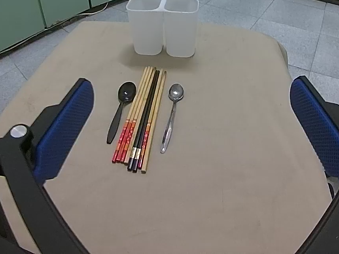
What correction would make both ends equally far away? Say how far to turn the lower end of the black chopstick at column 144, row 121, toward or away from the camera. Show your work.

Ends: lower column 131, row 171; upper column 157, row 70
Axis, upper to lower (right, down, forward): [-0.13, 0.78, -0.61]
Result: turn it away from the camera by 40°

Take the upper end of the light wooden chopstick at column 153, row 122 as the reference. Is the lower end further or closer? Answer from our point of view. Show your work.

Ends: lower column 142, row 173; upper column 164, row 70
Axis, upper to lower (right, down, forward): [-0.12, 0.79, -0.60]
Result: closer

